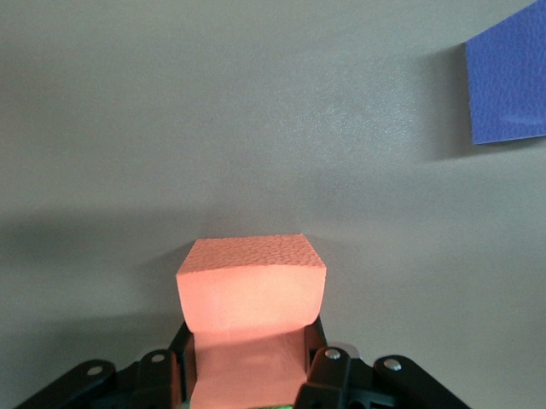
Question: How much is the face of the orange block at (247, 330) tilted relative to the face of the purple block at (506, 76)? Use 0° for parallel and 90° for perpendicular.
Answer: 90°

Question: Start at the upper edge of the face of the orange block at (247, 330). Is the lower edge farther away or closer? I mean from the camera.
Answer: farther away

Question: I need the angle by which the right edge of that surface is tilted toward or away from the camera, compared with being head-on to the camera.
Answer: away from the camera by 1°

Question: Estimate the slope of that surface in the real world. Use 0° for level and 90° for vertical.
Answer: 2°

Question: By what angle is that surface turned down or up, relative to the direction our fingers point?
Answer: down by 1°

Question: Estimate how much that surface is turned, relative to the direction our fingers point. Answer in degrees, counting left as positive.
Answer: -4

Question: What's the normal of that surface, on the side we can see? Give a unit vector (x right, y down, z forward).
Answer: (0.08, 0.12, -0.99)

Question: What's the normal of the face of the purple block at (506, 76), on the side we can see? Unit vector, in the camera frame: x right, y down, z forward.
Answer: (-0.98, 0.17, -0.05)

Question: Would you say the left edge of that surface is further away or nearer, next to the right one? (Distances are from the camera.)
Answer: further away

